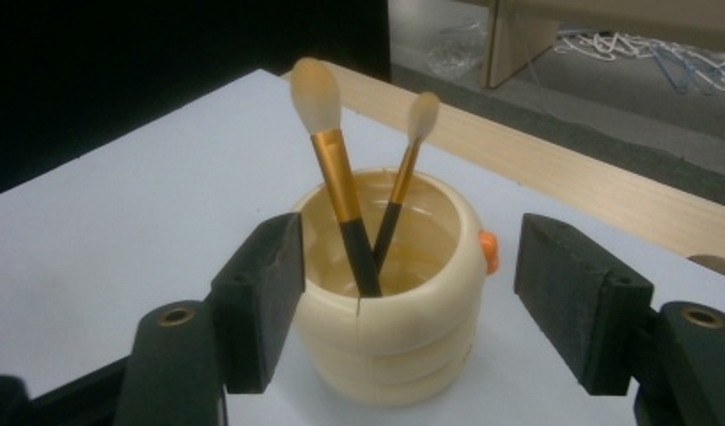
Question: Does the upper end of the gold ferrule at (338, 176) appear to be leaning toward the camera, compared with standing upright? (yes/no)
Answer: no

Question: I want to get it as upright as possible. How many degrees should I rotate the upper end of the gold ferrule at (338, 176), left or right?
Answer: turn it 6° right

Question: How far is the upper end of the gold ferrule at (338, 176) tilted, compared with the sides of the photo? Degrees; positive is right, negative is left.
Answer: -16

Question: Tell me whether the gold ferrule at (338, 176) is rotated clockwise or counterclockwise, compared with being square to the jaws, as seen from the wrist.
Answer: counterclockwise

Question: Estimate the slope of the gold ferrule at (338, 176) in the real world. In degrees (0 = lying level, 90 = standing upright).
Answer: 51°

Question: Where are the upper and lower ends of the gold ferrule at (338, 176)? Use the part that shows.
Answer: (325, 130) and (350, 220)

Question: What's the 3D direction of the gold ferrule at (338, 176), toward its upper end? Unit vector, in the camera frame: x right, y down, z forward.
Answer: x=-0.27, y=-0.96, z=-0.11

